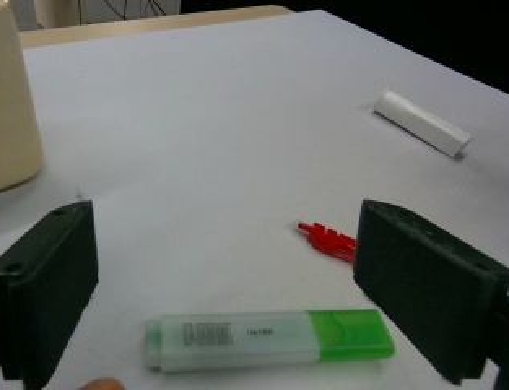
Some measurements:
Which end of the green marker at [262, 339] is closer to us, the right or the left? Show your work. Ends: left [145, 345]; right [390, 332]
Axis, right to left (right, down, forward): x=-0.96, y=0.00, z=-0.27
Result: left
